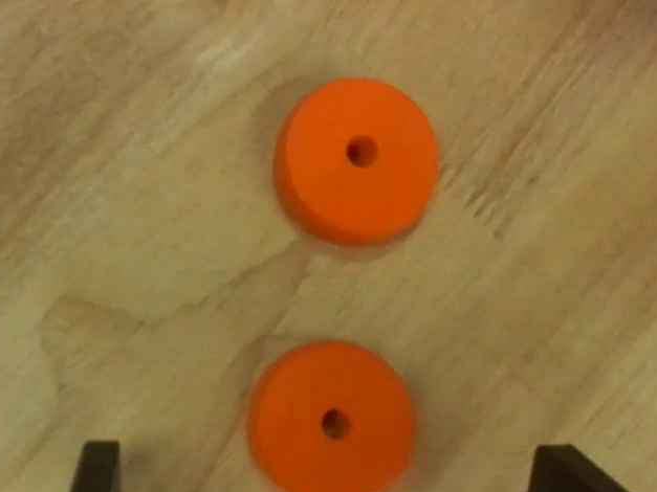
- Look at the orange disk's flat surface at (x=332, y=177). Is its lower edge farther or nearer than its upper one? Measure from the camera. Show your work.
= Normal (right, down, forward): [0.29, -0.22, -0.93]
Result: Nearer
